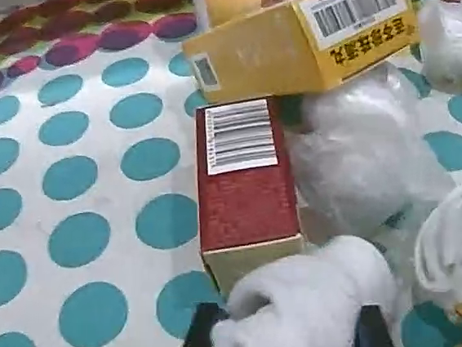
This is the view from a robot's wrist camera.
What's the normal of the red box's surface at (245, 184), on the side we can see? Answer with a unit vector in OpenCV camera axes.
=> x=-0.18, y=-0.65, z=-0.74
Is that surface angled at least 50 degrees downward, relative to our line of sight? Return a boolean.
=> false
